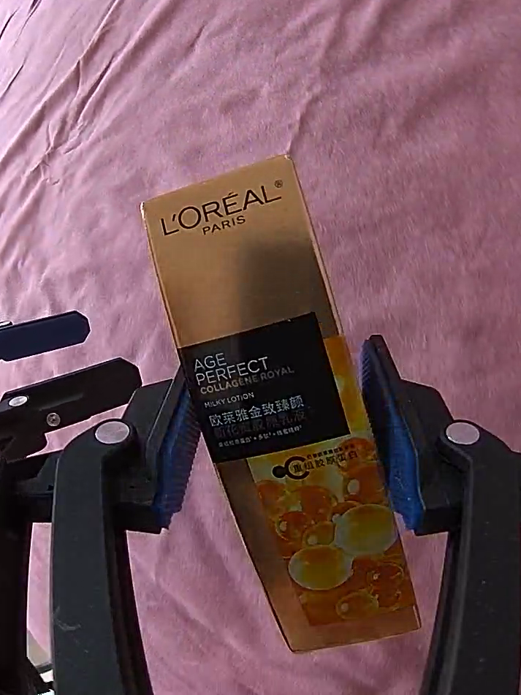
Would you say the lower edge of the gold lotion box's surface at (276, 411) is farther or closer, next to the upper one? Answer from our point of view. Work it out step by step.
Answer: Normal (right, down, forward): [-0.15, 0.12, -0.98]
Result: Farther
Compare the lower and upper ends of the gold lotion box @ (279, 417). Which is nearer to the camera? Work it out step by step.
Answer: Ends: upper (211, 174); lower (357, 649)
Axis, lower to upper (right, down, forward): [-0.27, -0.96, -0.08]
Result: The upper end
